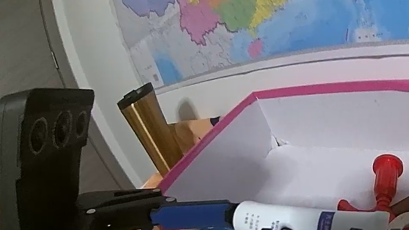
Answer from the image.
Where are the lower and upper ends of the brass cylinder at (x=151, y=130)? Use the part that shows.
(x=174, y=168) and (x=132, y=90)
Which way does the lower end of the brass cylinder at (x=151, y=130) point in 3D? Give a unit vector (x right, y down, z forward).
x=0.40, y=0.85, z=0.34
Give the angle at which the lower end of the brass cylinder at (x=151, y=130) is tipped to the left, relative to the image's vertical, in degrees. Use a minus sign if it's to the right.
-28
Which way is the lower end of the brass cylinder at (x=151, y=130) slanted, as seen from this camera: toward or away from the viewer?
away
